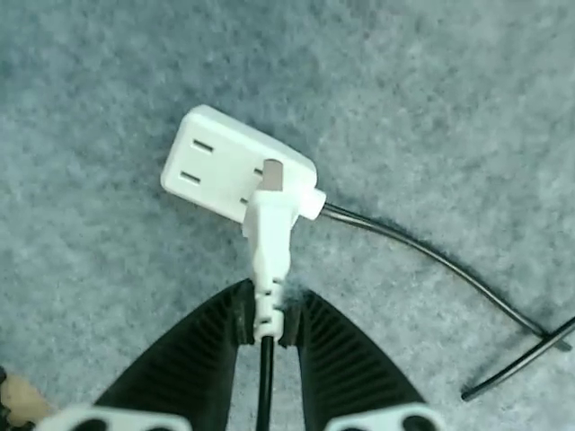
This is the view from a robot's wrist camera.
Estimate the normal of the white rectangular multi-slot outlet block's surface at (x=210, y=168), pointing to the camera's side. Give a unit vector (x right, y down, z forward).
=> (-0.04, 0.40, -0.92)
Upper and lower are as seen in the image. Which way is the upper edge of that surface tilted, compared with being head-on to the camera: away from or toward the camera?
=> Toward.
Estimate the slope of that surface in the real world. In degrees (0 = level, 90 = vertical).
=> 2 degrees.
